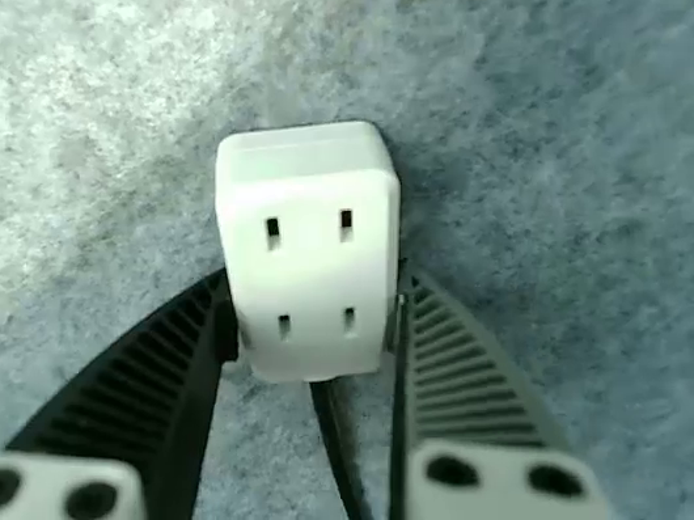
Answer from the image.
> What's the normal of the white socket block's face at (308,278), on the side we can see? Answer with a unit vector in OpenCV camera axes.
[0.10, 0.68, -0.72]
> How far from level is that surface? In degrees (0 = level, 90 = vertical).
7 degrees
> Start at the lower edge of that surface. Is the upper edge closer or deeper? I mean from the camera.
Closer
